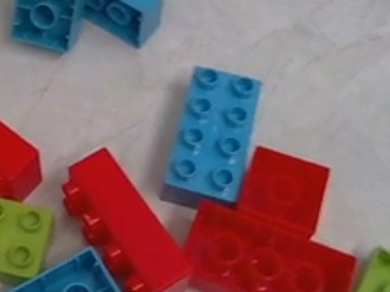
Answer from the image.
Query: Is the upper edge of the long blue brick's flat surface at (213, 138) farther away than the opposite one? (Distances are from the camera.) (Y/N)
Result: Y
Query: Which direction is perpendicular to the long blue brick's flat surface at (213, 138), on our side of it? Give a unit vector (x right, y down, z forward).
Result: [0.13, -0.47, -0.88]
